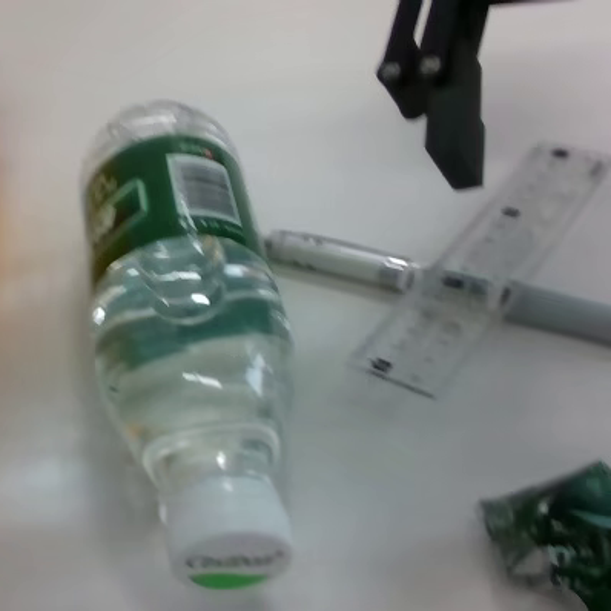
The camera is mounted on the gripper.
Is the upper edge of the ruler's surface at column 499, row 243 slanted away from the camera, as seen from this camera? yes
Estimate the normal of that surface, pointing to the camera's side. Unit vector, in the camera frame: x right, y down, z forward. [0.02, -0.71, -0.70]
